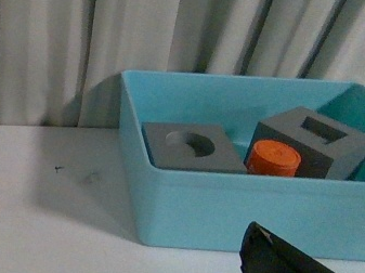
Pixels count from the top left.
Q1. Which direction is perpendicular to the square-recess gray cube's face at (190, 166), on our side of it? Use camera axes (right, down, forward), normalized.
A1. x=0.21, y=-0.82, z=-0.53

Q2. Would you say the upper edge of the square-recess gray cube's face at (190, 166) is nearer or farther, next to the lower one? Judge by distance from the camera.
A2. Farther

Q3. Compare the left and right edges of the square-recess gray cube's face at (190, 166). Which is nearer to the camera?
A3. Left

